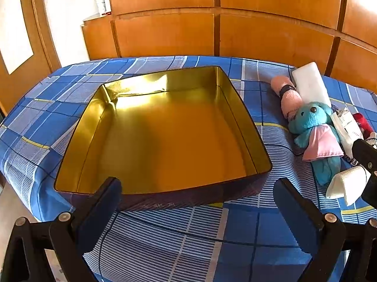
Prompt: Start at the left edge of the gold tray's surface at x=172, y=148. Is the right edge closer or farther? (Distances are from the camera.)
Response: closer

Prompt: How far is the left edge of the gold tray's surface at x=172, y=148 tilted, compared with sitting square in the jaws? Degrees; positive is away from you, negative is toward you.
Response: 3

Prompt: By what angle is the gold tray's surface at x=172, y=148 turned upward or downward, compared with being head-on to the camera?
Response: 40° up

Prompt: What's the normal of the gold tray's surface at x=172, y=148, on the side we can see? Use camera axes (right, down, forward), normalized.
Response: x=-0.08, y=-0.66, z=-0.74

